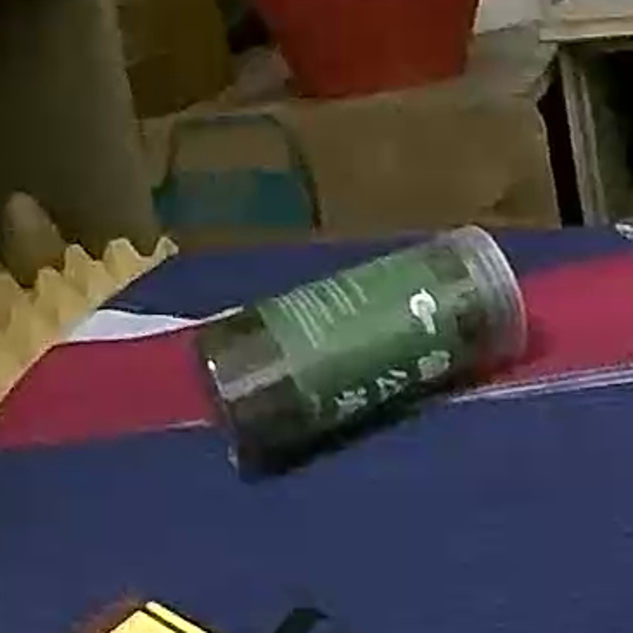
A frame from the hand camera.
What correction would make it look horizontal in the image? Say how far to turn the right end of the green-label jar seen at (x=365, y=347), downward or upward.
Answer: turn it downward by 23°
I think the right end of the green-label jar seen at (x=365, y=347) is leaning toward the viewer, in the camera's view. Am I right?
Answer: nope
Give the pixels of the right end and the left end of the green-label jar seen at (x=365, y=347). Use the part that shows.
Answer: (x=519, y=284) and (x=213, y=412)
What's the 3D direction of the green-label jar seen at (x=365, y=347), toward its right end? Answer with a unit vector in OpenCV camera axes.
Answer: (0.90, -0.35, 0.26)
